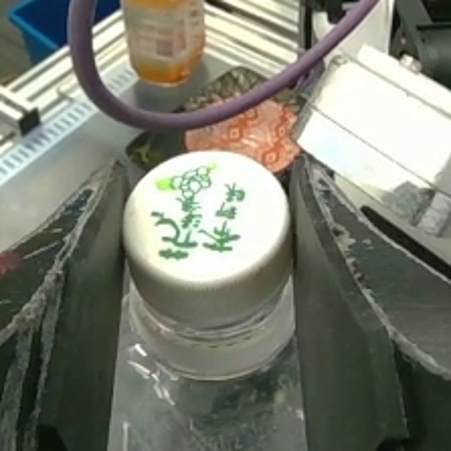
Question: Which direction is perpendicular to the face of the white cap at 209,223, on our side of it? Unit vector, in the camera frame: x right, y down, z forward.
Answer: [-0.08, -0.55, -0.83]

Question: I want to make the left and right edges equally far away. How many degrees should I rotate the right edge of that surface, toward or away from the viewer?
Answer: turn it away from the viewer by 7 degrees

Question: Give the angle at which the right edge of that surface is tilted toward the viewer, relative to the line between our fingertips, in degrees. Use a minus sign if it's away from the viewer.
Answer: 5

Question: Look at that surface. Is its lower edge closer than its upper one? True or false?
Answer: true

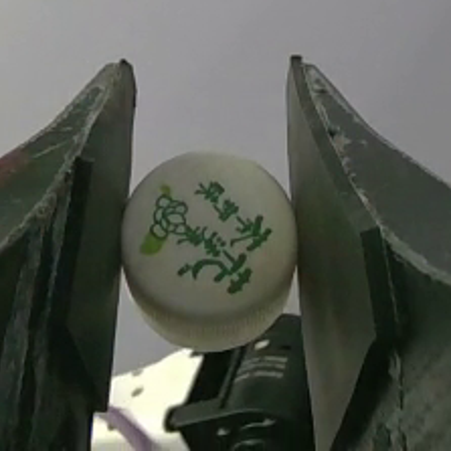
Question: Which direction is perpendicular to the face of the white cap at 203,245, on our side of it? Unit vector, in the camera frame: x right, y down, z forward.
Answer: [0.00, -0.39, -0.92]

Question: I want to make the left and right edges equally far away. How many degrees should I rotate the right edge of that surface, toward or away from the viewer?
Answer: turn it away from the viewer by 1 degree

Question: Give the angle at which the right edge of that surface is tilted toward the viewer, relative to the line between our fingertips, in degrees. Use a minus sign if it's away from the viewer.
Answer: 0

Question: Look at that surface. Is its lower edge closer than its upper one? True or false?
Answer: true

